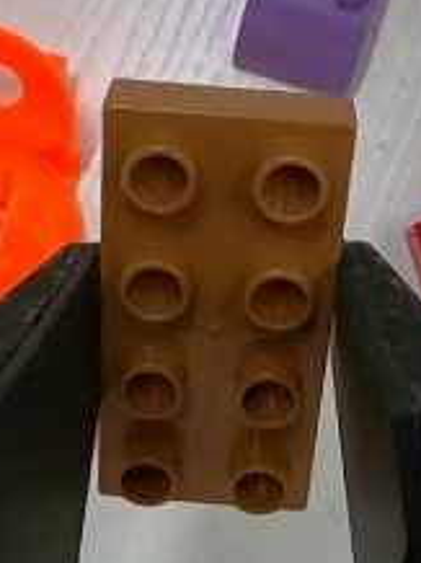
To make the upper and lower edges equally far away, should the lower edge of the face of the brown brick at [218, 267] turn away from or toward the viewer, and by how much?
Turn it toward the viewer by 29°.
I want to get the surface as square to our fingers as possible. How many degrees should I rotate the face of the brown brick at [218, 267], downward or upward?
Turn it down by 28°.
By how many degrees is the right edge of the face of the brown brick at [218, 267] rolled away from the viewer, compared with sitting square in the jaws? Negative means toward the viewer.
0
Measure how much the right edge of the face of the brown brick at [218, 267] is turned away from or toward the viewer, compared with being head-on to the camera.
Toward by 2°.
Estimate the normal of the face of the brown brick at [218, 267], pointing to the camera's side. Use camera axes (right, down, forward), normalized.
[-0.04, 0.50, -0.87]
